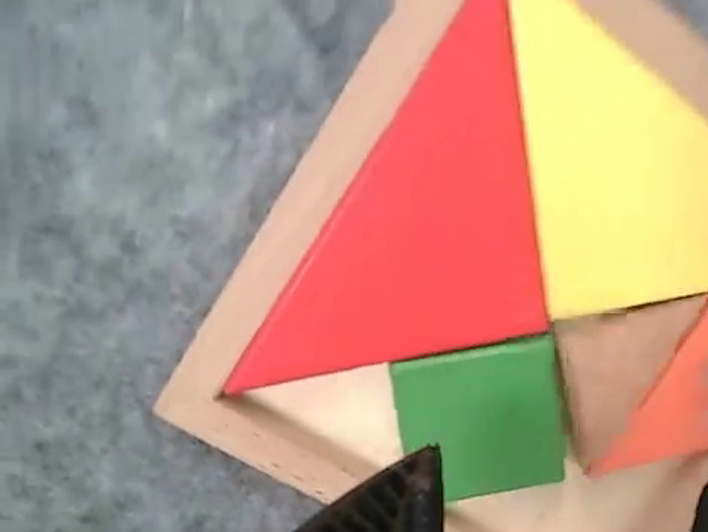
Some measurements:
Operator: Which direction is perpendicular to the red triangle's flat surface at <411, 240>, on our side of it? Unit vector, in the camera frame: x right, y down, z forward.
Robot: [-0.03, 0.19, -0.98]
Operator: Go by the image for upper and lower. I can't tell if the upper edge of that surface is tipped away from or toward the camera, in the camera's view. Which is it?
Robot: Toward.
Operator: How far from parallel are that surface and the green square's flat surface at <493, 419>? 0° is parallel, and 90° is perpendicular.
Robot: 1°.
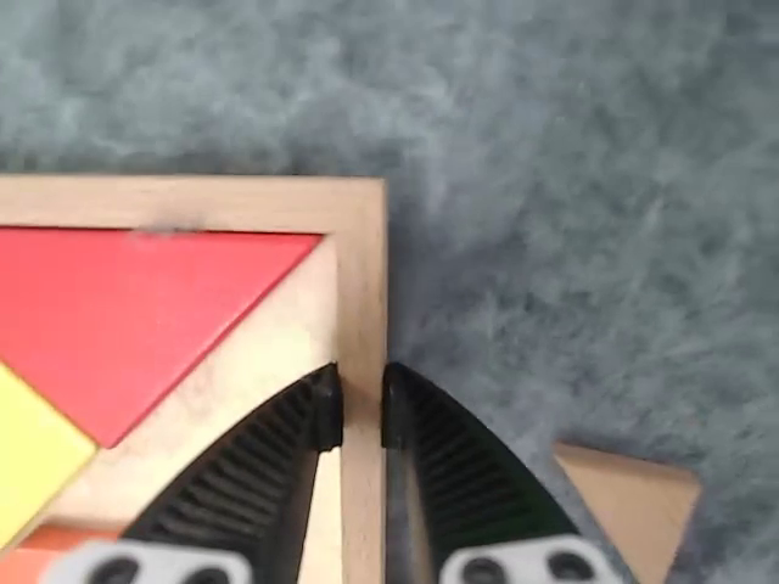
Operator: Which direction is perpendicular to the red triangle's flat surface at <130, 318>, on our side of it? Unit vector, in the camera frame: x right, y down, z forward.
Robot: [-0.05, 0.26, -0.96]
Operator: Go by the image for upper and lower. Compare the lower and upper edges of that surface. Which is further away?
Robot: Lower.
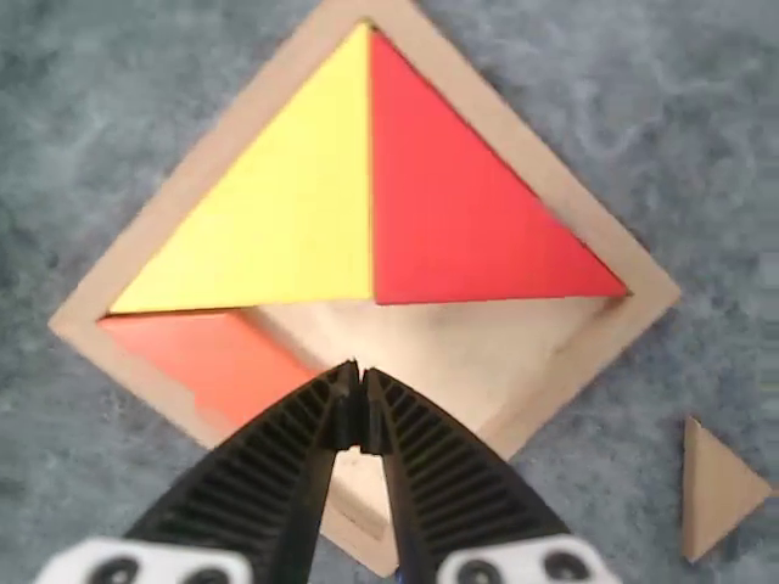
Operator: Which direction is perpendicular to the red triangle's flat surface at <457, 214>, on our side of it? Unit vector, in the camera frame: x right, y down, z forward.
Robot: [0.05, 0.22, -0.97]
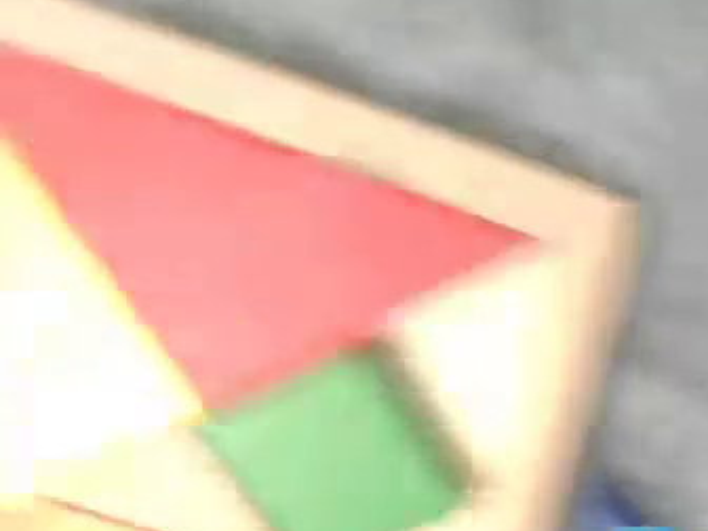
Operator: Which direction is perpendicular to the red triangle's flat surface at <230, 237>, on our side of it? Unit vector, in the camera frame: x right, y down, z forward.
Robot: [-0.32, 0.23, -0.92]
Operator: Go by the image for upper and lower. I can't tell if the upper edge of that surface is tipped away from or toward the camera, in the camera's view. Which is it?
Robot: Toward.
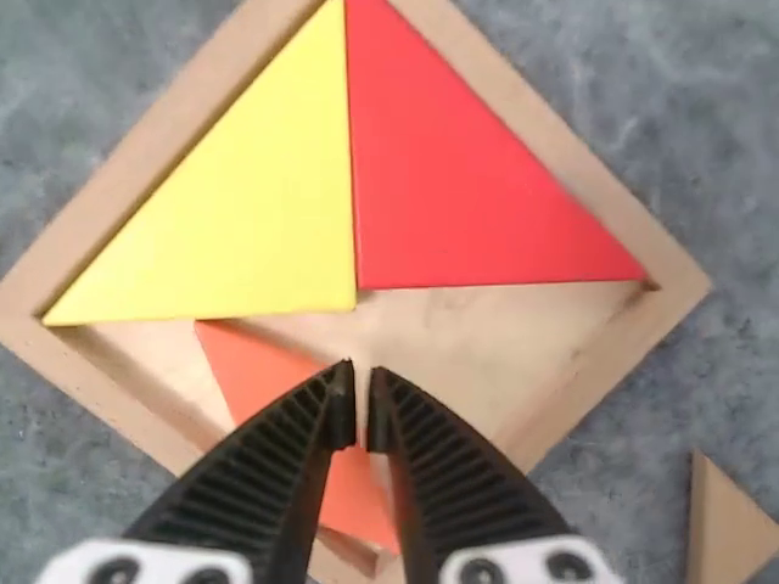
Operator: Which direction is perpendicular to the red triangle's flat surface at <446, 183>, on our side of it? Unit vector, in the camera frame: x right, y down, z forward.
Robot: [0.13, 0.14, -0.98]
